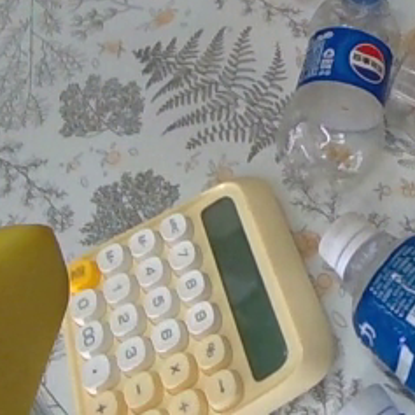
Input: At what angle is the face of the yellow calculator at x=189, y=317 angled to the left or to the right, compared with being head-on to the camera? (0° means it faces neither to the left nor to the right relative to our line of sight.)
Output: 19° left
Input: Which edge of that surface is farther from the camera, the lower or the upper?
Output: upper
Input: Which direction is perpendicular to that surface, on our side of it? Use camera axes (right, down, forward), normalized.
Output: [-0.29, -0.44, -0.85]
